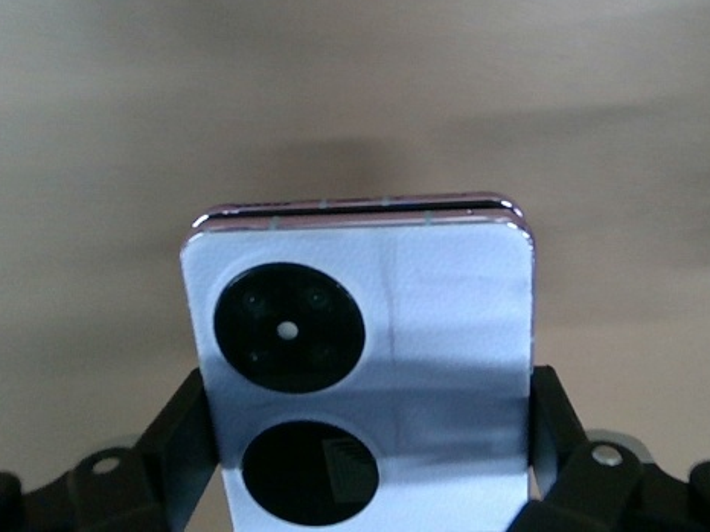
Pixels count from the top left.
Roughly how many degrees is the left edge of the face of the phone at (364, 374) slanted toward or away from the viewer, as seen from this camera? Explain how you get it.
Normal (right, down, forward): [-0.10, 0.43, -0.90]
Result: 6° away

